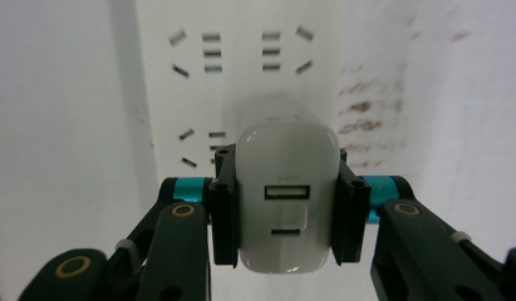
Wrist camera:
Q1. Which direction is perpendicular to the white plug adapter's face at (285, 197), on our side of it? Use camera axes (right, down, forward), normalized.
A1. x=0.03, y=0.26, z=-0.97

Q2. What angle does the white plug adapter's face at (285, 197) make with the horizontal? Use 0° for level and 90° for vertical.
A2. 1 degree.

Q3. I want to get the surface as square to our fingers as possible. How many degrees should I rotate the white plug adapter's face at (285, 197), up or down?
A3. Turn it down by 3 degrees.

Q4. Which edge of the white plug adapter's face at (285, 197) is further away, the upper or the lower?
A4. The lower edge.

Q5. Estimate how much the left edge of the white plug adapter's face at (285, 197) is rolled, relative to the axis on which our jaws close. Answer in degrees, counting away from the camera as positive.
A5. 0

